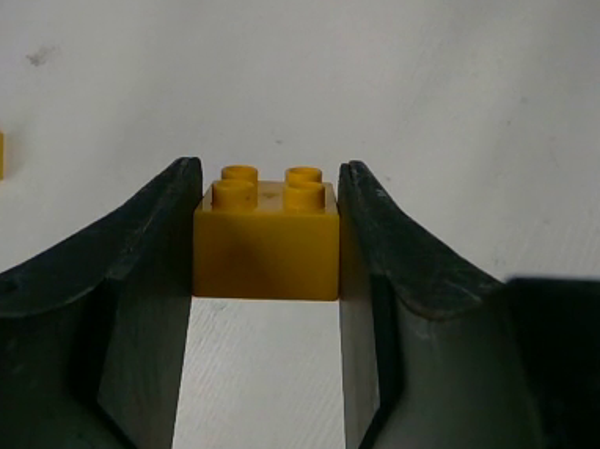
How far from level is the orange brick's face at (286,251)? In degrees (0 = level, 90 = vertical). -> 29°
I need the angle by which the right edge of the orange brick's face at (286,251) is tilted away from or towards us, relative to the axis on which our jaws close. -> towards by 4°
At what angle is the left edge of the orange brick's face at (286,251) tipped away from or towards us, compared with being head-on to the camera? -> away by 5°
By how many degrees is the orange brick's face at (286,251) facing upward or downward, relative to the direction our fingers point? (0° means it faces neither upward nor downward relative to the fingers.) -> up by 43°
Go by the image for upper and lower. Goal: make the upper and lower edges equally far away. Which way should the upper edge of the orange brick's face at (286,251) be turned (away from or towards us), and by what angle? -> turn it away from us by 21°
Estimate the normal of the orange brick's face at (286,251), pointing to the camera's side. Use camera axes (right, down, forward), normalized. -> [-0.06, 0.32, -0.95]
